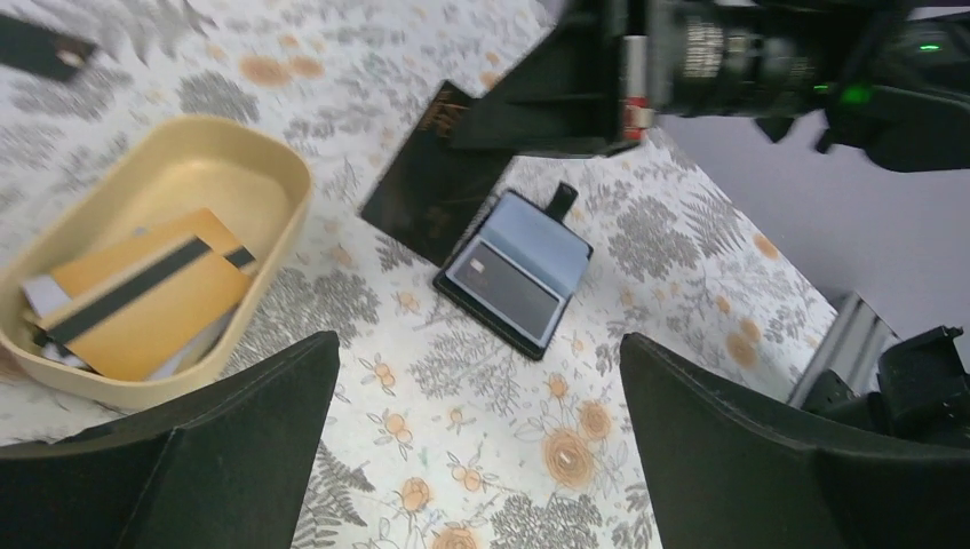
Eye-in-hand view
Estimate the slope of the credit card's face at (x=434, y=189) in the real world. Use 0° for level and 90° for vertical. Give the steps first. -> Normal (right, down, forward): x=0.04, y=0.09, z=-0.99
Up: x=0.41, y=-0.55, z=-0.73
Result: 46°
